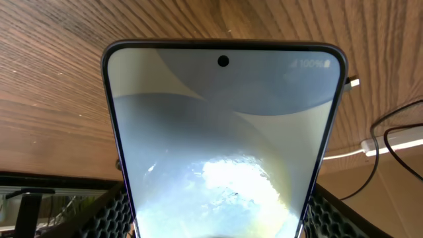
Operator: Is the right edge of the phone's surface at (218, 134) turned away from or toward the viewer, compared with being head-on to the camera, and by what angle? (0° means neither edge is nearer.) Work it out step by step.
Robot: Normal (right, down, forward): (-0.01, 0.47, -0.88)
Result: Away from the viewer by 1°.
